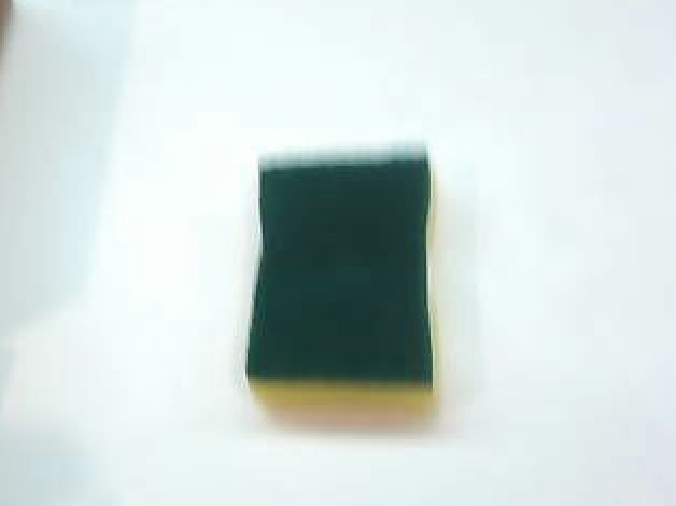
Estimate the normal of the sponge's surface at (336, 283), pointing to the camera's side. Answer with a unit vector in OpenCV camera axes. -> x=-0.14, y=-0.43, z=-0.89
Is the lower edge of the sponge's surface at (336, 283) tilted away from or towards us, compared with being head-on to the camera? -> towards
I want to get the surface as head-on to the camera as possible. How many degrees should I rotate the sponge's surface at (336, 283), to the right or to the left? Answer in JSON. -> {"turn": "right", "degrees": 9}
